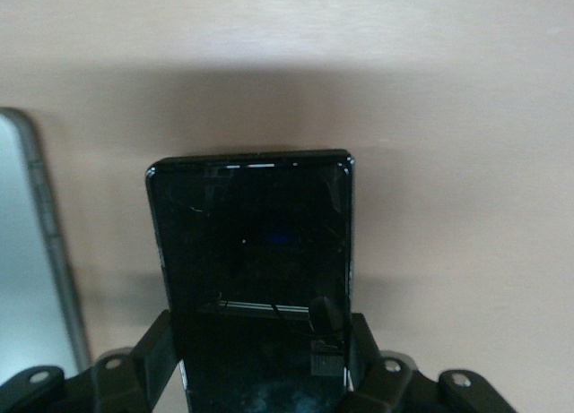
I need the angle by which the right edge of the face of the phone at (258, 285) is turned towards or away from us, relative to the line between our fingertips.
4° towards
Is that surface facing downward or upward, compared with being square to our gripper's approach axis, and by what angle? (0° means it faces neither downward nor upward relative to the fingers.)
11° down
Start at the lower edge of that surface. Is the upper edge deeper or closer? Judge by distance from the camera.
closer
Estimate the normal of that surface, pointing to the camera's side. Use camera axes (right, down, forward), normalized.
[-0.07, 0.32, -0.94]
